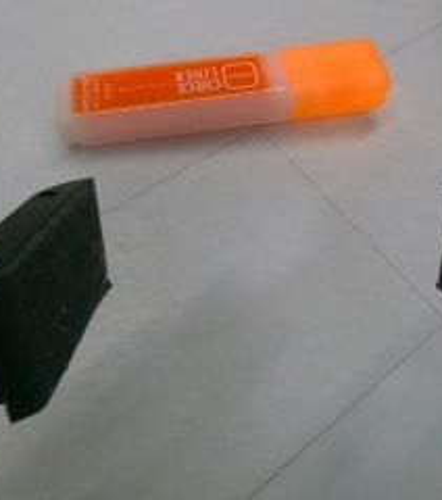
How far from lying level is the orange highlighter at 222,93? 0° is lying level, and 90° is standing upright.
2 degrees
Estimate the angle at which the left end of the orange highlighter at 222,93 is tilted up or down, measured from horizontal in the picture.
8 degrees down
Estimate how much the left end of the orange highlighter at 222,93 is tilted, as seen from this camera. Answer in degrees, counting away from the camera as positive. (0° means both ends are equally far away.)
-7
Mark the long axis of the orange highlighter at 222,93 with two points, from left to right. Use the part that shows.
54,116 and 390,71
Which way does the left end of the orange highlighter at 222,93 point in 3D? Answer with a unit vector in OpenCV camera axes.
[-0.98, 0.17, -0.05]
